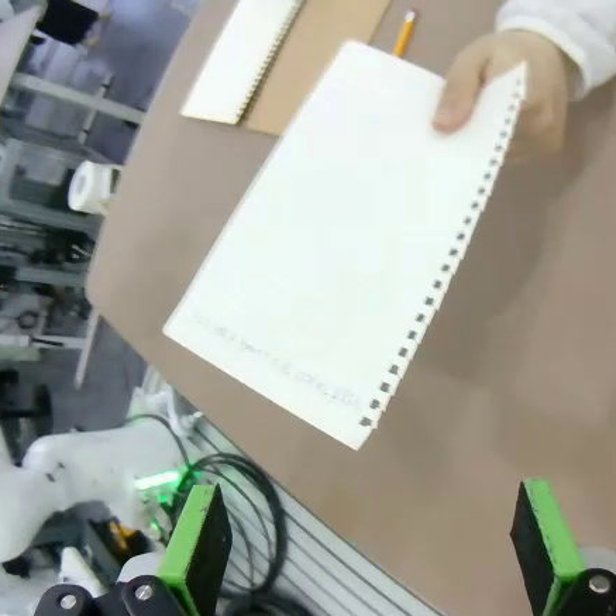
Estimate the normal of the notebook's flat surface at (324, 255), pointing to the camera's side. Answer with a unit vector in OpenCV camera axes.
x=-0.25, y=-0.30, z=-0.92
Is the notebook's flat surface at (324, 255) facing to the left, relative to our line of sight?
yes
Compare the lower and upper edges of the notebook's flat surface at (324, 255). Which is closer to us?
lower
